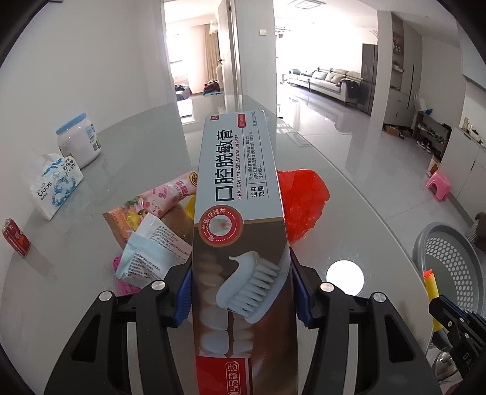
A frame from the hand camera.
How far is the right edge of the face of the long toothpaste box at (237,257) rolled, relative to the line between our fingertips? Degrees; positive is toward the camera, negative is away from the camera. 6
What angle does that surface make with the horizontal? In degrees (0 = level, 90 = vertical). 18°
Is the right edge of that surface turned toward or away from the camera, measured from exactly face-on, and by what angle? 7° toward
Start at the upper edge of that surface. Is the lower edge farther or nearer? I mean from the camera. nearer
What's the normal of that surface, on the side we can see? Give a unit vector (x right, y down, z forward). (-0.09, -0.50, -0.86)
